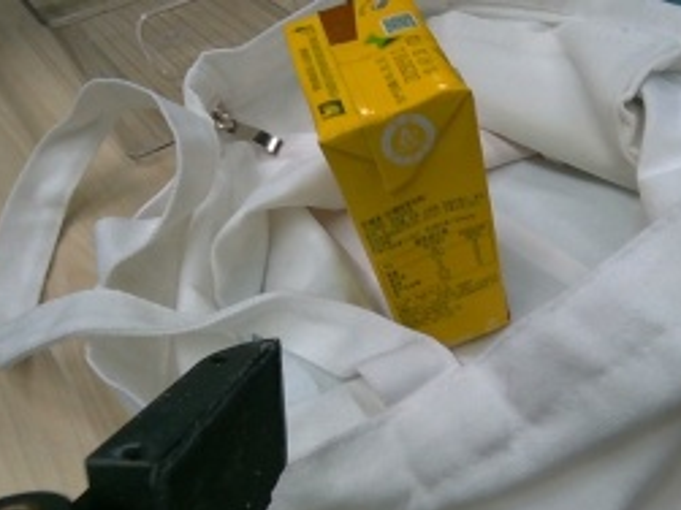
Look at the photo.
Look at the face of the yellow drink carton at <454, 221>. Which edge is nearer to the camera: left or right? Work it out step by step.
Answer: Normal (right, down, forward): x=0.21, y=0.63, z=-0.74
Result: The left edge
